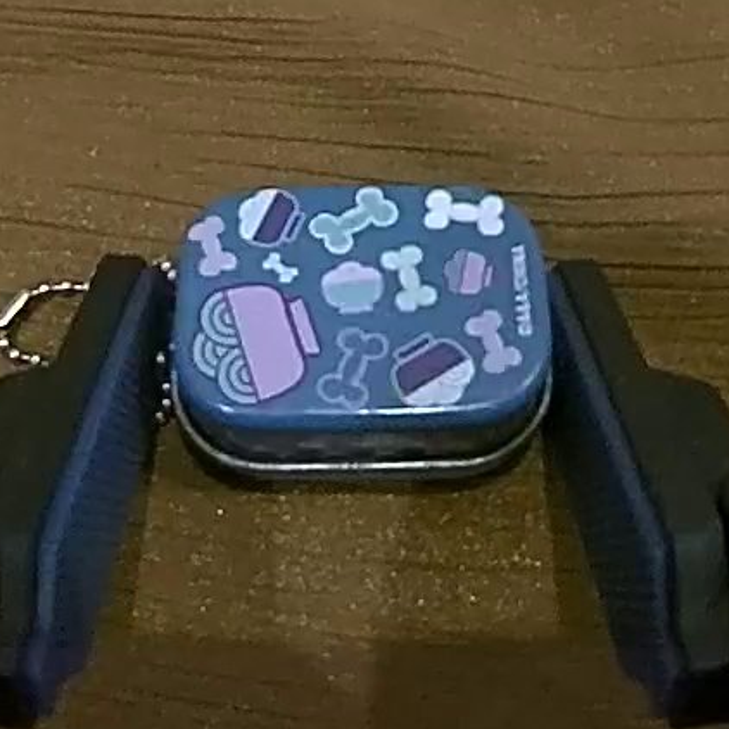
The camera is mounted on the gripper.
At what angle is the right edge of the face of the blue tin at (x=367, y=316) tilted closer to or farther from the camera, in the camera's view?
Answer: 1 degree closer to the camera
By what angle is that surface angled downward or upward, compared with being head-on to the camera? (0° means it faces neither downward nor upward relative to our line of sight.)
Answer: 19 degrees upward
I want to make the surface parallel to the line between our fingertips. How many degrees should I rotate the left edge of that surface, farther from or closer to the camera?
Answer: turn it 2 degrees closer to the camera
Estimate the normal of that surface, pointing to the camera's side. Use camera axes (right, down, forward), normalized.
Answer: x=-0.01, y=-0.28, z=-0.96
